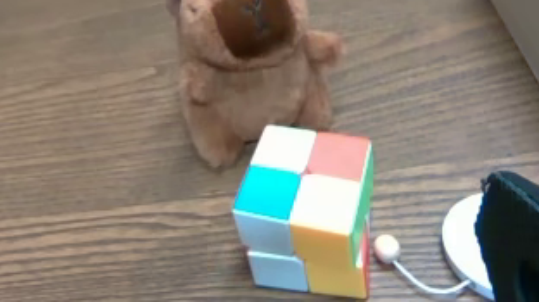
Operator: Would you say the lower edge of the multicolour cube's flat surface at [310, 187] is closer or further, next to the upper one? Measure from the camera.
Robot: Closer
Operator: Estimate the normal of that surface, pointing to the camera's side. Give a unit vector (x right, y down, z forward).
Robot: (-0.12, -0.67, -0.73)
